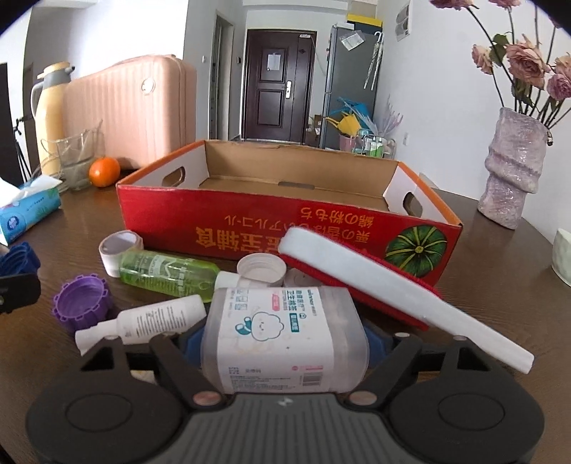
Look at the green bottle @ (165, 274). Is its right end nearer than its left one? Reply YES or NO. YES
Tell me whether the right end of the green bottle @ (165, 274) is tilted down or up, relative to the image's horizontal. Down.
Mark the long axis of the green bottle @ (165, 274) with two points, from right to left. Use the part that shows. (217, 285) and (113, 262)
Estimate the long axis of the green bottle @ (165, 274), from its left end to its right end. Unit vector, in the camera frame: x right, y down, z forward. x=0.98, y=0.14, z=-0.10
